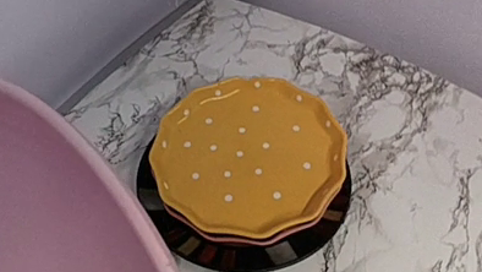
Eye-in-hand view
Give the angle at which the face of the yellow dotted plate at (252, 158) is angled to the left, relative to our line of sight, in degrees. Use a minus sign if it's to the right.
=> 1
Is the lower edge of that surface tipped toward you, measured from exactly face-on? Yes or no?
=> Yes
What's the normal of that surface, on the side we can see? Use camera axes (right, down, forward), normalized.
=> x=-0.05, y=-0.61, z=-0.79
